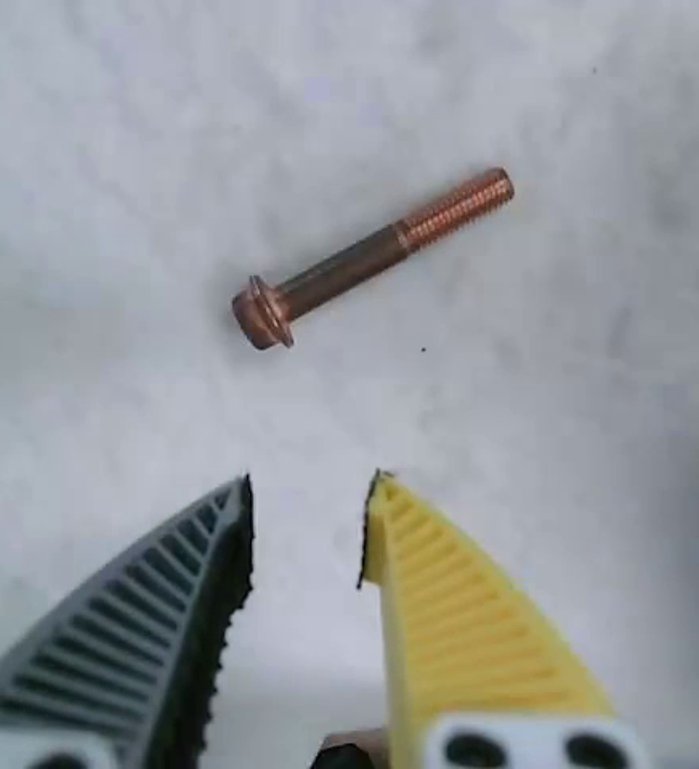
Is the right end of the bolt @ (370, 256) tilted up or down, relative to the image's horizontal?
Up.
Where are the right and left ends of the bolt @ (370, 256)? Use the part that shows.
(510, 177) and (240, 329)
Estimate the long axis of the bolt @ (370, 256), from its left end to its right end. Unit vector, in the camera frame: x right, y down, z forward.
x=0.88, y=-0.46, z=-0.14
